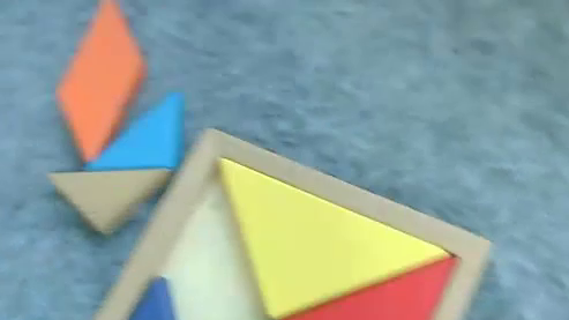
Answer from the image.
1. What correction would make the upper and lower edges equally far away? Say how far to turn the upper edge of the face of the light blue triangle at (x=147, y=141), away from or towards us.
turn it towards us by 28°
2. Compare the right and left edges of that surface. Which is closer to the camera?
the right edge
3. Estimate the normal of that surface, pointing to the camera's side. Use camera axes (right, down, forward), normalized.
x=-0.16, y=-0.42, z=-0.89
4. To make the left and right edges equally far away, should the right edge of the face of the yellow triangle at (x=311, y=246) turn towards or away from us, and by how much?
turn it away from us by 8°
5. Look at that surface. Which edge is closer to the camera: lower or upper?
the lower edge
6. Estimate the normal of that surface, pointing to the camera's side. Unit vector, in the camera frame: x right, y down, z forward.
x=-0.17, y=-0.45, z=-0.88
